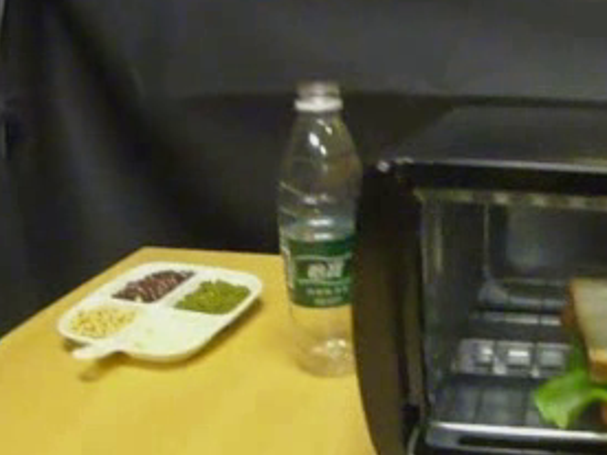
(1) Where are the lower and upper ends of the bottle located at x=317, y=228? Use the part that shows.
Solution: x=325, y=375 and x=322, y=82
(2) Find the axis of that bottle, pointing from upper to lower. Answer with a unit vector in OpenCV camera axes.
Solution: [0.02, 0.99, 0.13]
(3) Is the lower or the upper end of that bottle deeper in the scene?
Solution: lower
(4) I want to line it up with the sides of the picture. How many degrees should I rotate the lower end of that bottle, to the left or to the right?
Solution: 0 degrees
